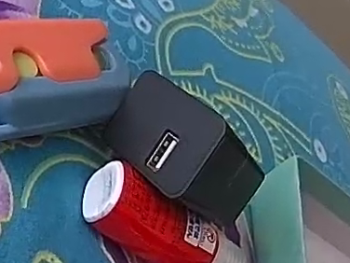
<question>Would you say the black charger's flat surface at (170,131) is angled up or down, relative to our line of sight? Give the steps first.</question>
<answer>Normal (right, down, forward): x=-0.42, y=-0.42, z=-0.81
Result: up</answer>
